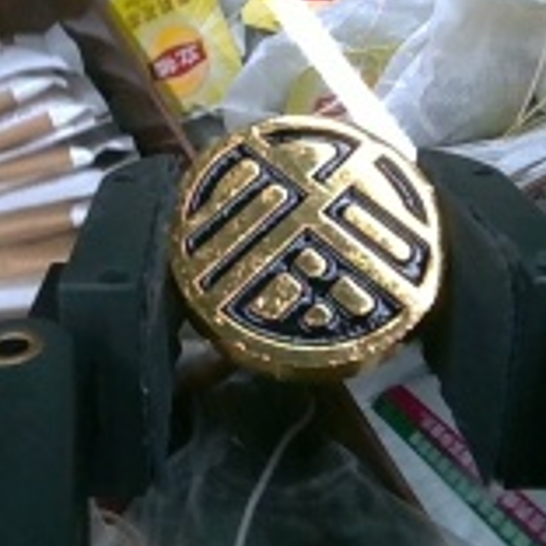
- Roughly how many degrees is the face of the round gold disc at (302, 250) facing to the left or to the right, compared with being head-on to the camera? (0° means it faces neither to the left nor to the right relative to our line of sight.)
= left by 1 degree
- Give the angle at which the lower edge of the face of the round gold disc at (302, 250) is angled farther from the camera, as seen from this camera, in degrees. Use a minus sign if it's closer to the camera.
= -26
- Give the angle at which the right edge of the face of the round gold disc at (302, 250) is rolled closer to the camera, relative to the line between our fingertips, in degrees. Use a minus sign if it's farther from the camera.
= 6
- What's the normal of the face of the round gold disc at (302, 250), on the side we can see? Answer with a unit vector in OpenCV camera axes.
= [-0.05, -0.41, -0.91]
